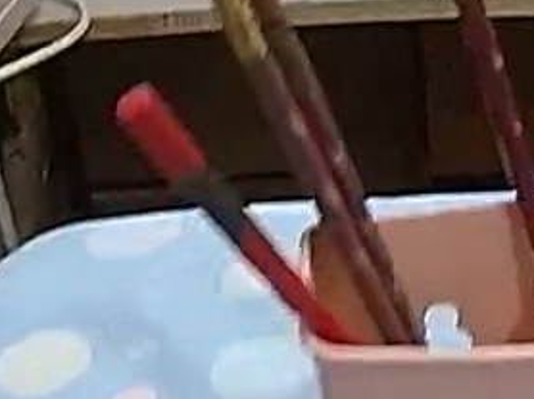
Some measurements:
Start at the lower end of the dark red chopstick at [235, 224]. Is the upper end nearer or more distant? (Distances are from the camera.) Nearer.
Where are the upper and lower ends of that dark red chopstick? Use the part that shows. [123, 93] and [350, 354]
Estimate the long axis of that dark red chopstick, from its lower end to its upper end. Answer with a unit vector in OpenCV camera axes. x=-0.48, y=-0.59, z=-0.65
